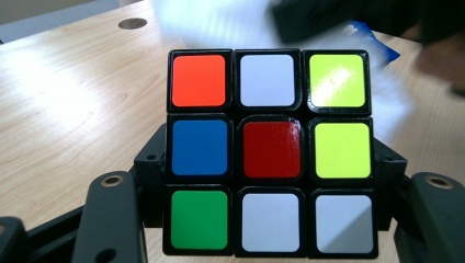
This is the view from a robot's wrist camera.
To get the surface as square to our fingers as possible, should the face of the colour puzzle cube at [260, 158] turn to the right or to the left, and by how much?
Turn it 4 deg right
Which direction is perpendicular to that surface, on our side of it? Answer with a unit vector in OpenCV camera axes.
x=-0.06, y=-0.07, z=-1.00
